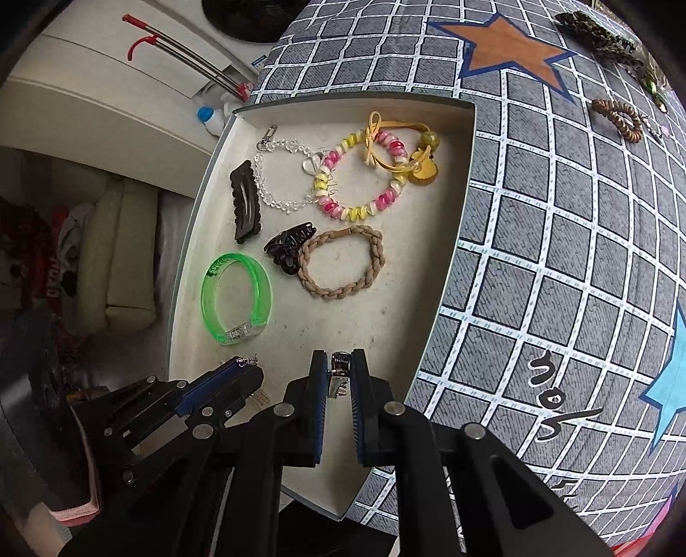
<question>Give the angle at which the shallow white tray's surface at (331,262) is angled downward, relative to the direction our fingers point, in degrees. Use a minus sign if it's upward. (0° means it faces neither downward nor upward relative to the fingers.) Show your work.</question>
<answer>Normal (right, down, forward): x=-0.38, y=-0.07, z=-0.92
Fingers: x=-0.03, y=-0.21, z=0.98
Result: -16</answer>
